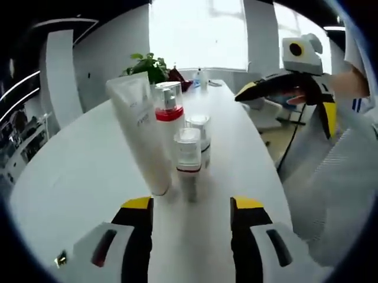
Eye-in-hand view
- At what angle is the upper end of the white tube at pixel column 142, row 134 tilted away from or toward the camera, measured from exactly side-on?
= Toward by 35 degrees
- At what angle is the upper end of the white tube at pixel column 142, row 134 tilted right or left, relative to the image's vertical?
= Left by 18 degrees
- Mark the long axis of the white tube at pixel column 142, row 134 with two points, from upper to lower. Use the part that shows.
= column 127, row 74 and column 166, row 192
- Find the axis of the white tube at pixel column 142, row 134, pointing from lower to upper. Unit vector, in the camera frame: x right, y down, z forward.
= x=-0.10, y=-0.82, z=-0.57
